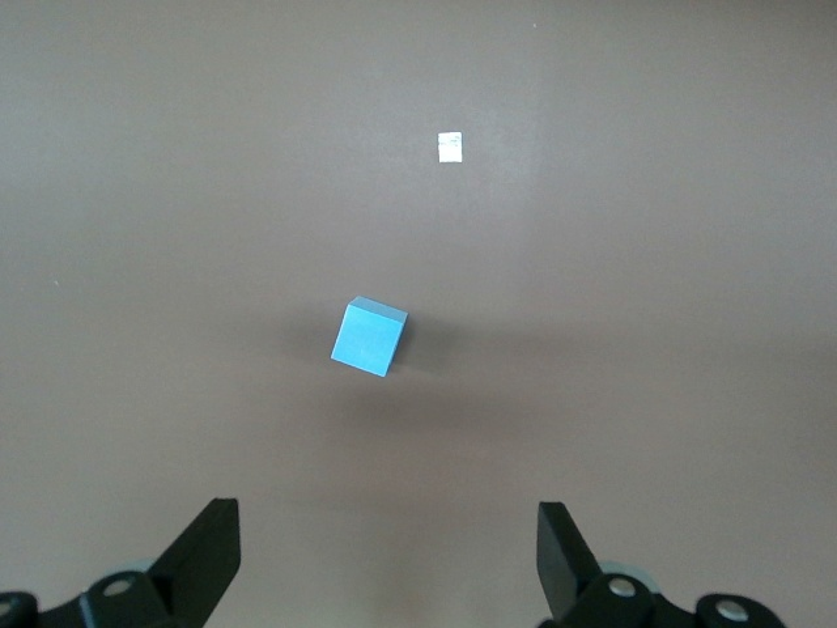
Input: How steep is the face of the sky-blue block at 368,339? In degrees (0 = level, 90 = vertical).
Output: 4 deg.
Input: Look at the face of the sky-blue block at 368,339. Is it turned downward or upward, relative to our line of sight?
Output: Downward.
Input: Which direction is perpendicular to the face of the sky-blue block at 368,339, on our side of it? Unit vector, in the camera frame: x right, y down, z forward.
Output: [-0.01, 0.14, -0.99]
